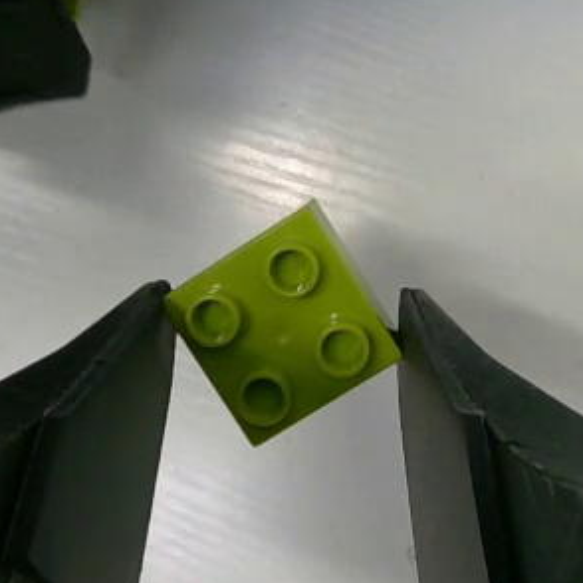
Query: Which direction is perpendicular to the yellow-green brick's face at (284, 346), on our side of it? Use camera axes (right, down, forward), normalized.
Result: [-0.11, 0.14, -0.98]
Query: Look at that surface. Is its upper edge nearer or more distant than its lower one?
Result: nearer
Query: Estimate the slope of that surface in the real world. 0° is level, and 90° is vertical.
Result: 4 degrees
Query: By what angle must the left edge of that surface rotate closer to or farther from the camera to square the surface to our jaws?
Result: turn it 4 degrees closer to the camera
